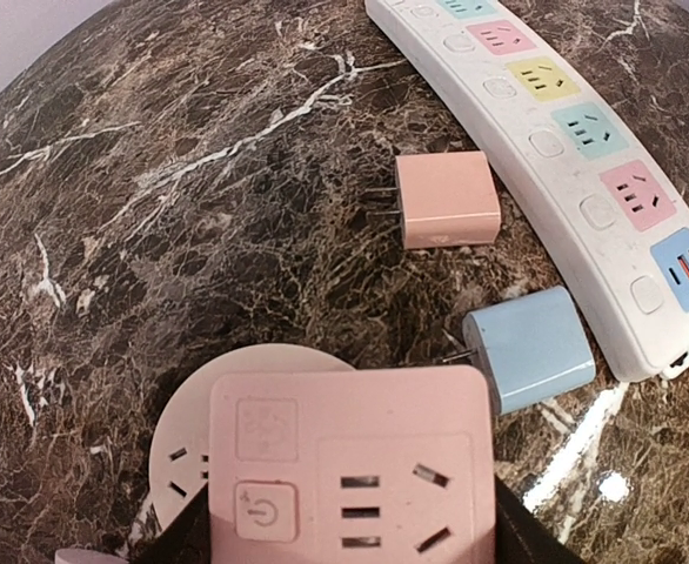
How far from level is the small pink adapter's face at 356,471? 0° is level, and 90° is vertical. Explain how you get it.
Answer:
Normal (right, down, forward): x=-0.04, y=-0.38, z=-0.93
Up: x=-0.10, y=-0.37, z=-0.92
Result: 3 degrees
